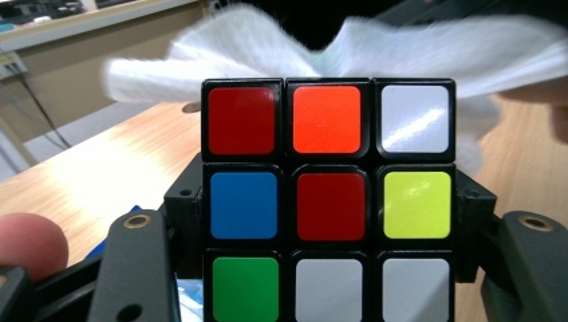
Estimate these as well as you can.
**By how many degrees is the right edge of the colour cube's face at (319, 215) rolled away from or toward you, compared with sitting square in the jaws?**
Toward by 3°.

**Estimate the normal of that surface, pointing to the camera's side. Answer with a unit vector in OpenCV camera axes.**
(-0.05, 0.00, -1.00)

